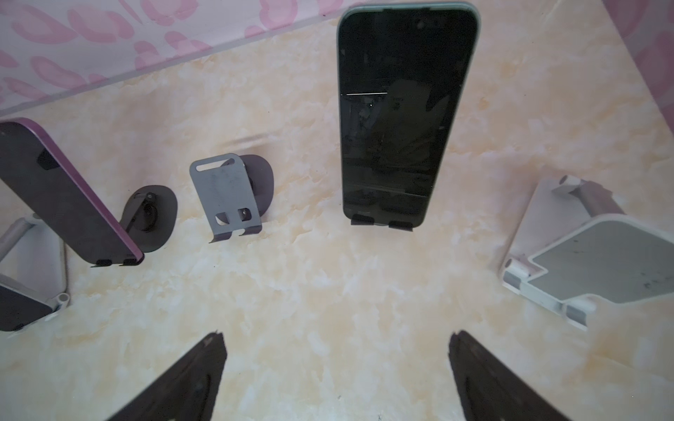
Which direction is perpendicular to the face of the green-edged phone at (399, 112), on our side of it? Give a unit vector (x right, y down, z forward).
[-0.19, 0.70, -0.69]
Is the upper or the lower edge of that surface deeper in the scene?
lower
